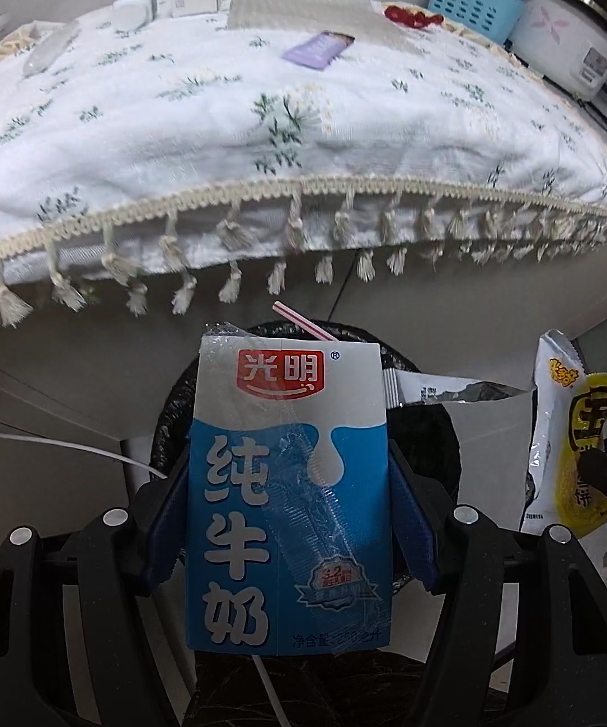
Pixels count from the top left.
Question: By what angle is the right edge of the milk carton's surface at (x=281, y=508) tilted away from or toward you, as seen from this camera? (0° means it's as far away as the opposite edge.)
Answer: away from me by 3°

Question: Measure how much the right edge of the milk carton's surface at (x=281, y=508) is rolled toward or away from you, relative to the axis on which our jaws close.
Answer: away from me by 3°

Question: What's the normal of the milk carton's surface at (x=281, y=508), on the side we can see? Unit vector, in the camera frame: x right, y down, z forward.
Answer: (0.11, -0.45, -0.89)

